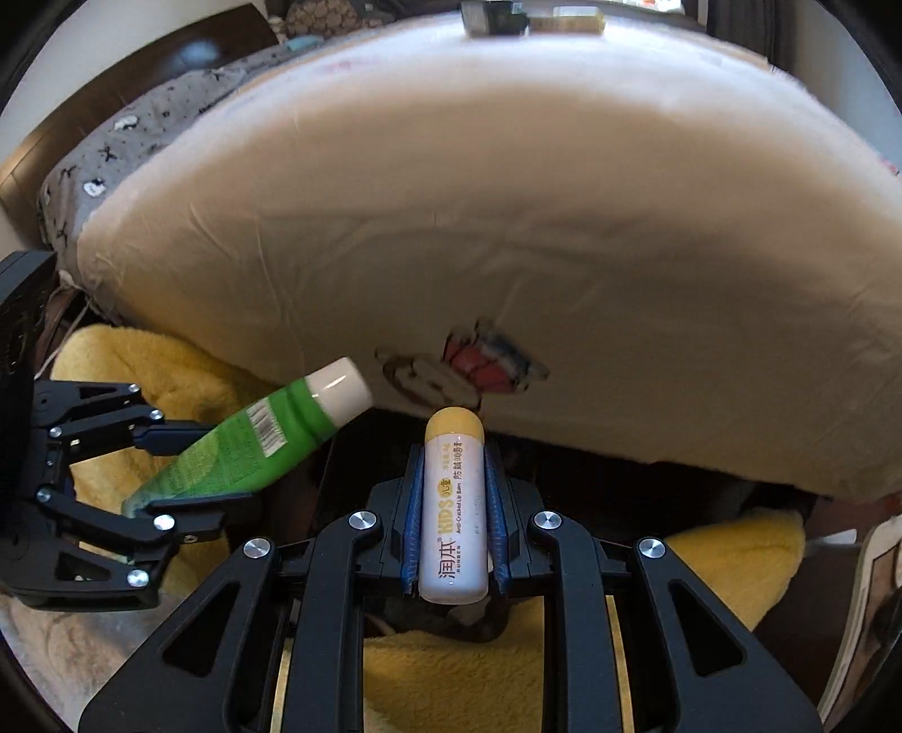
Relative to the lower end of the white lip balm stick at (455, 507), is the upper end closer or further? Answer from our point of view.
Further.
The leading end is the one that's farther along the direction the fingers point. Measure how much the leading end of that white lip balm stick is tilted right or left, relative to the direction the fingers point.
Right by 1 degree.
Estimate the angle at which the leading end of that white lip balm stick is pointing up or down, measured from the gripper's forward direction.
Up by 27 degrees.
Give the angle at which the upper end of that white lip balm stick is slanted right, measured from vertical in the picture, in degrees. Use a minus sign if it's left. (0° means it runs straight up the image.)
0
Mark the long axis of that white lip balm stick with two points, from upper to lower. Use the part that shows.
(455, 407) and (454, 606)
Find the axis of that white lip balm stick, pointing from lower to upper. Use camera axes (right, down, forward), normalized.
x=0.01, y=-0.65, z=0.76
